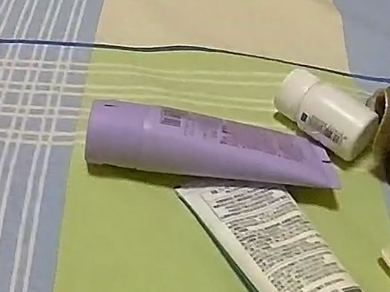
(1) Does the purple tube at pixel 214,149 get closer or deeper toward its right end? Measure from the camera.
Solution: deeper
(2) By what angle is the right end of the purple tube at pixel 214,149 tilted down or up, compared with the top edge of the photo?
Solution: down by 9 degrees
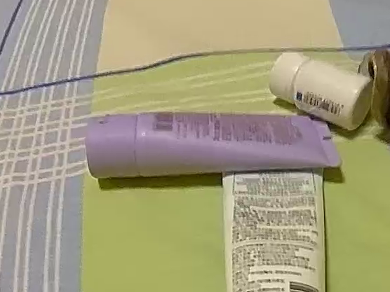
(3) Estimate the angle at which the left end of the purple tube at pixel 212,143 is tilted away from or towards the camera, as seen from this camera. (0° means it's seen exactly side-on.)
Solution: towards by 6 degrees
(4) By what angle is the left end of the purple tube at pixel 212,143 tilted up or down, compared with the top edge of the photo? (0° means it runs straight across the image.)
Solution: down by 1 degree
